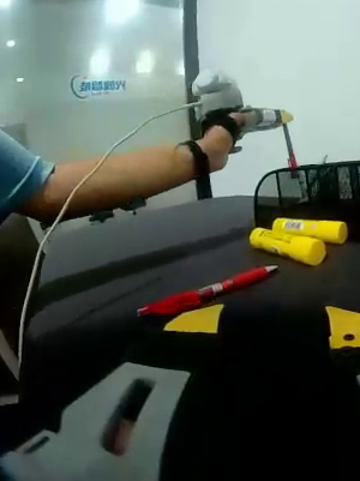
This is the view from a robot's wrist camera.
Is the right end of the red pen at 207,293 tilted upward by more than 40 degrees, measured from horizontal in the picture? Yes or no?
no
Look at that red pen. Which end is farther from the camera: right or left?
right
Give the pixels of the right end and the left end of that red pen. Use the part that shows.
276,266 and 138,315
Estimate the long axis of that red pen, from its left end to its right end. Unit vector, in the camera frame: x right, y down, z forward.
x=0.95, y=-0.25, z=0.20
